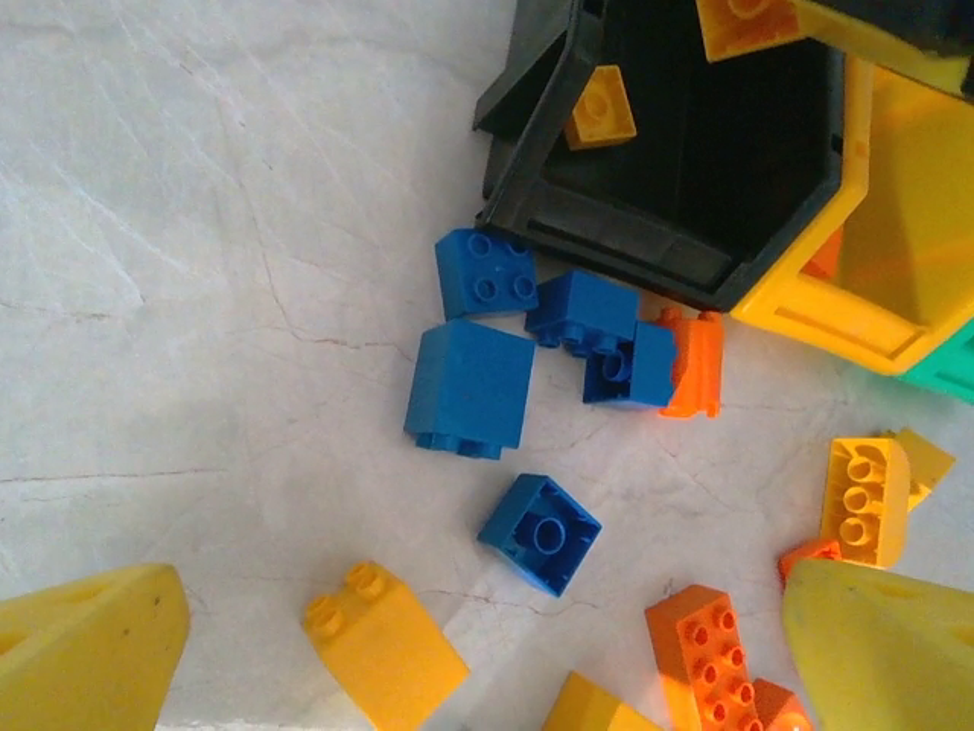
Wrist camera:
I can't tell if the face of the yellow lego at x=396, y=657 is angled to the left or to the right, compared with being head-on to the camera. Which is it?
To the right.
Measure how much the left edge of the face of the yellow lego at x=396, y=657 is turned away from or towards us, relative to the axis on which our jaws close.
22° towards us.
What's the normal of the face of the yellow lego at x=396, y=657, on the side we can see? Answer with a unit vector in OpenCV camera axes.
x=0.39, y=-0.15, z=-0.91
